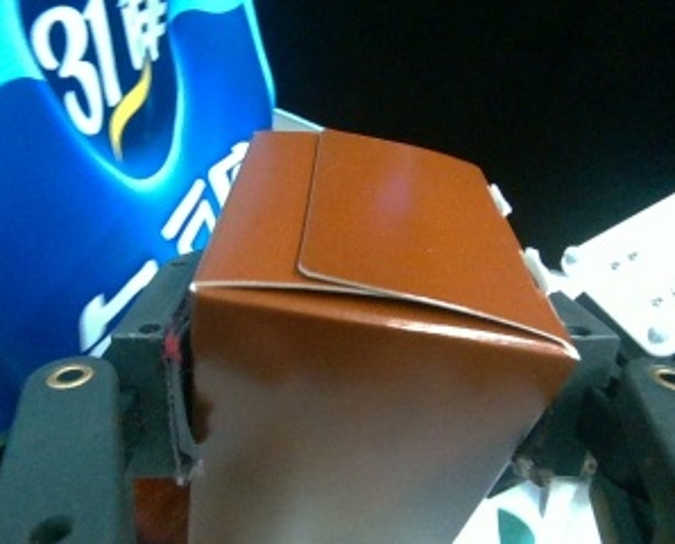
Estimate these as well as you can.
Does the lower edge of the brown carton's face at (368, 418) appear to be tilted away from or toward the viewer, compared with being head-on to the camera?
Away from the viewer

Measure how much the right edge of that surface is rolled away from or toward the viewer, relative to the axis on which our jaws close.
Toward the viewer by 3°

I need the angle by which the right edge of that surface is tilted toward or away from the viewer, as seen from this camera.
Away from the viewer by 4°

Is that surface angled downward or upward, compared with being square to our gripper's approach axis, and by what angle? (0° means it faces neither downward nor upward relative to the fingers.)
Downward by 16°

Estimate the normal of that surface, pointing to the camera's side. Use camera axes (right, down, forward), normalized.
(0.01, 0.56, -0.83)

